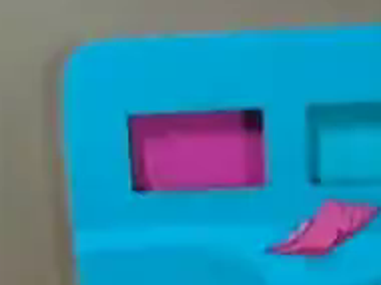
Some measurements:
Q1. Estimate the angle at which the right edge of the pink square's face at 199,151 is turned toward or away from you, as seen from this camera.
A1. 7 degrees toward me

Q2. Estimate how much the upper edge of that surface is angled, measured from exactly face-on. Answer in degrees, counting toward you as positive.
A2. 0

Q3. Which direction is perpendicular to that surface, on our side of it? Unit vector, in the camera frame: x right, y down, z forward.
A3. [-0.13, -0.02, -0.99]

